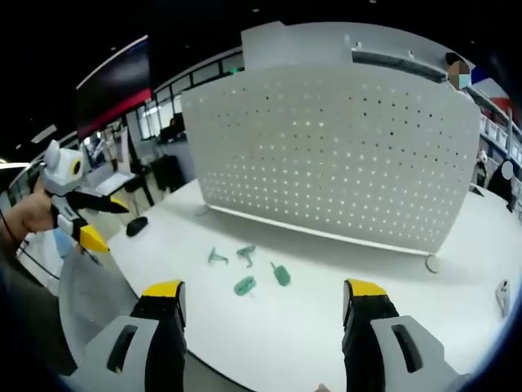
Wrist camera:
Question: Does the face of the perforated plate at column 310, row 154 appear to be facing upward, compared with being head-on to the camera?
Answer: no

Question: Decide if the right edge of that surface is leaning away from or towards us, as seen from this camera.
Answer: towards

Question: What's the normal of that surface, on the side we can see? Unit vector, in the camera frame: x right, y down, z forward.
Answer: x=-0.47, y=0.48, z=-0.74

